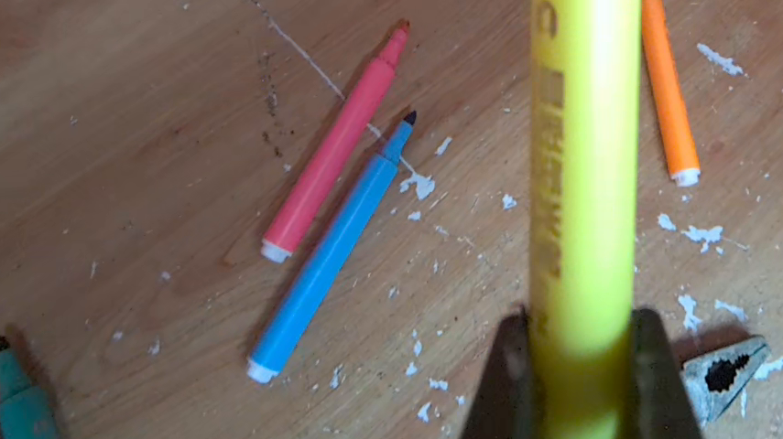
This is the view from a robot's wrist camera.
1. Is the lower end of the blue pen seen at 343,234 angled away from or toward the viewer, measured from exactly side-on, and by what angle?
0°.
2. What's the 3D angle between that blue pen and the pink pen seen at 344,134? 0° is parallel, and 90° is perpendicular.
3°.
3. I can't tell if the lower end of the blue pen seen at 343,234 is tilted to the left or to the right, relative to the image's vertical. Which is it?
Left.
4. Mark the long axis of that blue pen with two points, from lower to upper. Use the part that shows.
255,380 and 416,112
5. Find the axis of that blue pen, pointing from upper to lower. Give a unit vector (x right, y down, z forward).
x=-0.51, y=0.86, z=-0.05
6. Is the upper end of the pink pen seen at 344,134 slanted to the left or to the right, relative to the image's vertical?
Right.
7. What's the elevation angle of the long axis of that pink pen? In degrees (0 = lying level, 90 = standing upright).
0°.
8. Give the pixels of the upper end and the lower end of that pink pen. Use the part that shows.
409,23 and 271,260
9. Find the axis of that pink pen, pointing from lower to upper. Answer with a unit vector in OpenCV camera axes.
x=0.47, y=-0.88, z=0.05
